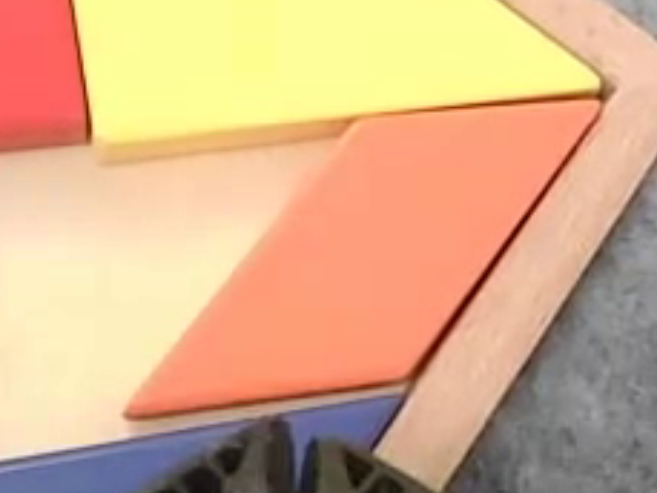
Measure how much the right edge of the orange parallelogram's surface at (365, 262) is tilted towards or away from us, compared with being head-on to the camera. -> 11° away from us
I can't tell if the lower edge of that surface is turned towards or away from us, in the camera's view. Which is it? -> towards us
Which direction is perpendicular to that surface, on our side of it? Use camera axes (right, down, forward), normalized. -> (0.16, -0.22, -0.96)
